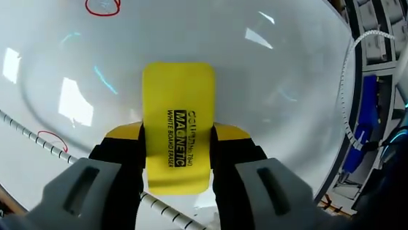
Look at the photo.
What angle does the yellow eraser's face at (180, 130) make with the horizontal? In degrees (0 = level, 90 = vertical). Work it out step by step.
Normal (right, down, forward): x=0.23, y=0.18, z=-0.96
Up: x=0.29, y=0.24, z=-0.93
Result: 5 degrees
